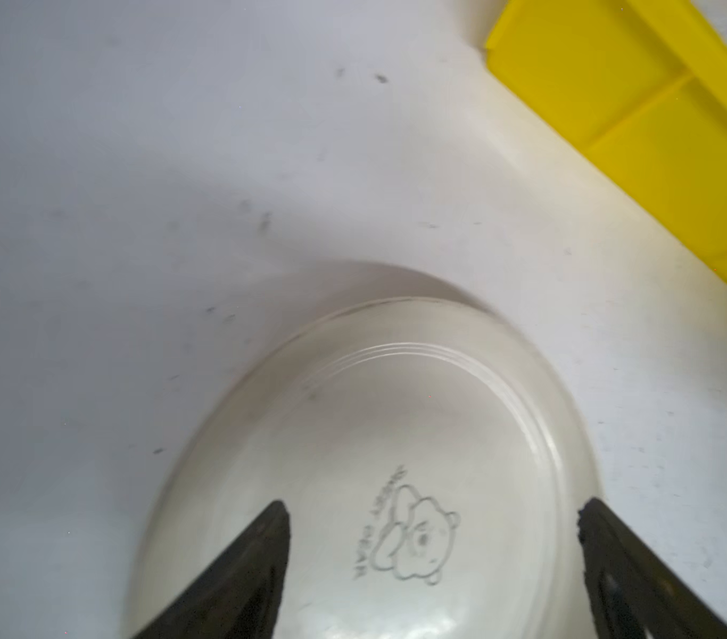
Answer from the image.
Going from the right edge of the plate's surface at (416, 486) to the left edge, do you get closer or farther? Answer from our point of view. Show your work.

Normal (right, down, forward): x=0.24, y=-0.17, z=-0.96
Result: Closer.

